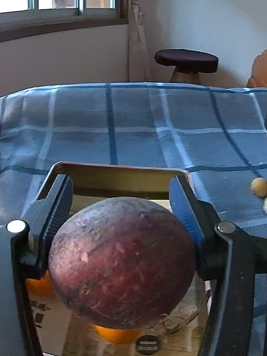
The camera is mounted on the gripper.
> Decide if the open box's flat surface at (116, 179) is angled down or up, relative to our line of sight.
down
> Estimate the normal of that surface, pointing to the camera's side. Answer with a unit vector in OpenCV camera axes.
(-0.05, 0.65, -0.75)
